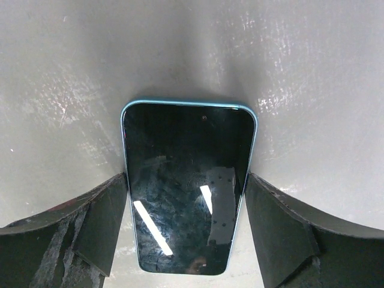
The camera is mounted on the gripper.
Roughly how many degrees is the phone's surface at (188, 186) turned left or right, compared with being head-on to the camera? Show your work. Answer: Normal (right, down, forward): [-0.01, 0.47, -0.88]
Result: Left by 2°
